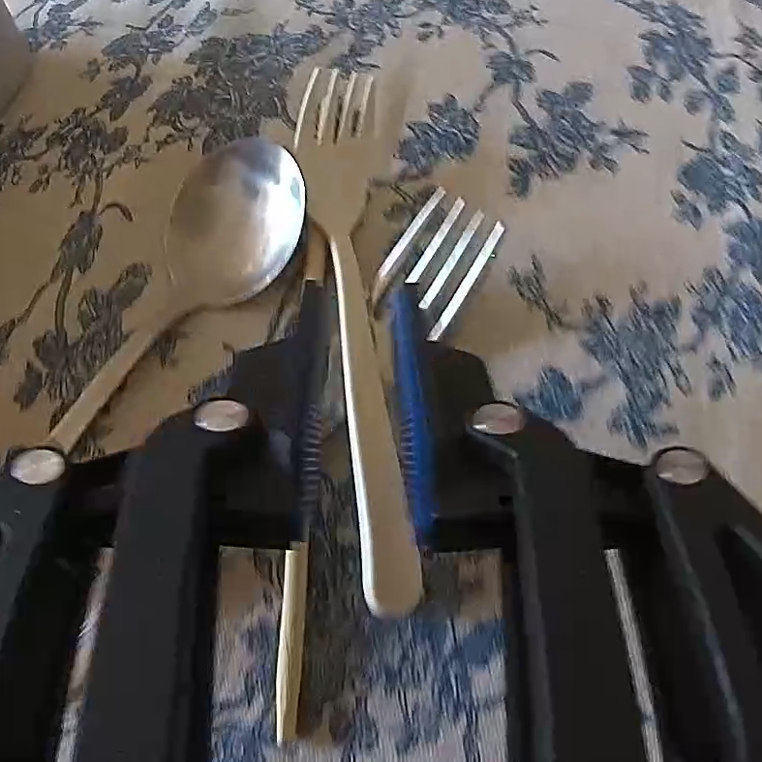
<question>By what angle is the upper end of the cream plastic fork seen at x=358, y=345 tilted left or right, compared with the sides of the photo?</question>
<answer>8° left</answer>
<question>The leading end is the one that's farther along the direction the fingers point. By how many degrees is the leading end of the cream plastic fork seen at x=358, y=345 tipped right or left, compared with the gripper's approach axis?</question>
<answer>8° left</answer>
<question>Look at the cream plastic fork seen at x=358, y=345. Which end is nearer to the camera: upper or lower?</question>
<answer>the lower end</answer>
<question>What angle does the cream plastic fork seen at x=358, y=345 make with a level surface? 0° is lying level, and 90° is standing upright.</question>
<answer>3°</answer>
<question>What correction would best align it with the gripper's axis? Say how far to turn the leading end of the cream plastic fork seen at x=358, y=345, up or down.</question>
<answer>turn it 33° down</answer>
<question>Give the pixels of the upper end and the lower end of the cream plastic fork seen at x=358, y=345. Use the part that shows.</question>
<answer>x=323, y=68 and x=396, y=616</answer>
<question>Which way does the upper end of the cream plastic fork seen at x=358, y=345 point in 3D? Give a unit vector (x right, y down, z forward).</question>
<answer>[-0.14, -0.93, 0.34]</answer>
